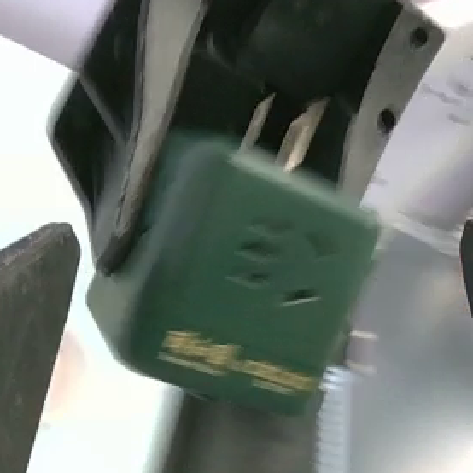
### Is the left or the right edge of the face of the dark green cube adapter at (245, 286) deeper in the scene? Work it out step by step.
Normal (right, down, forward): (0.19, 0.23, -0.95)
Result: the right edge

